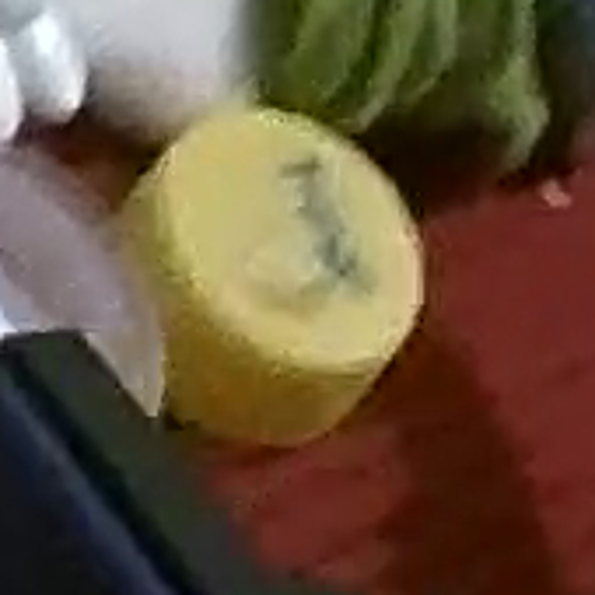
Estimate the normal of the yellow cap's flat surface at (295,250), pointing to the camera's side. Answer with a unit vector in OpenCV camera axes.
(0.49, -0.54, -0.69)
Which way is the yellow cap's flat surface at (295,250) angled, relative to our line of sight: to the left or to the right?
To the right.
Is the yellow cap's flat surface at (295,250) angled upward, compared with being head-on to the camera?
Yes.
